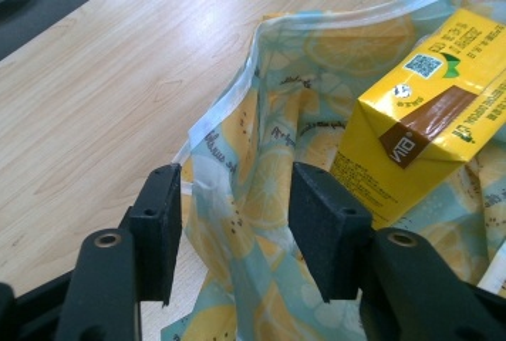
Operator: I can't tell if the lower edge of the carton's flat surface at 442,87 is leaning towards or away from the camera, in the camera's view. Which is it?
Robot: Towards the camera
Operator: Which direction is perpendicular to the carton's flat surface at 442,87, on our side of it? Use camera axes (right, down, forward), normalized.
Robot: [-0.01, -0.42, -0.91]
